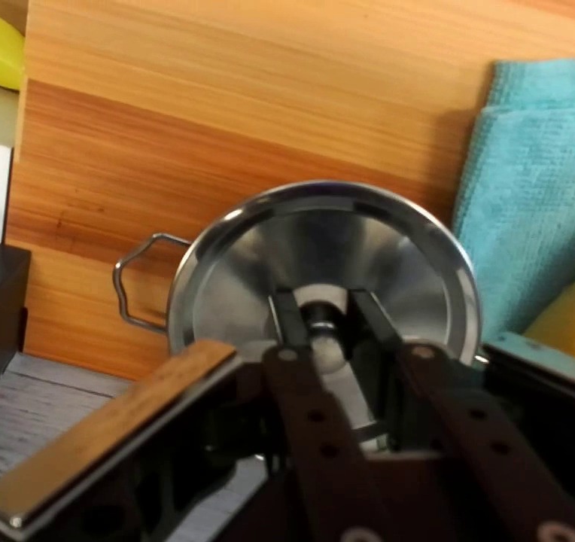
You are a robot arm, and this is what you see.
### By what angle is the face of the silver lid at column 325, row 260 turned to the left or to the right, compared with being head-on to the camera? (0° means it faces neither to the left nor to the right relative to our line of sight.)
To the right by 6 degrees.

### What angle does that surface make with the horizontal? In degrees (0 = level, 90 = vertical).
5 degrees.

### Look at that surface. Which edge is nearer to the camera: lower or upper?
The upper edge.

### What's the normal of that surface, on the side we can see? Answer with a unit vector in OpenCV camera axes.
x=0.03, y=0.31, z=-0.95

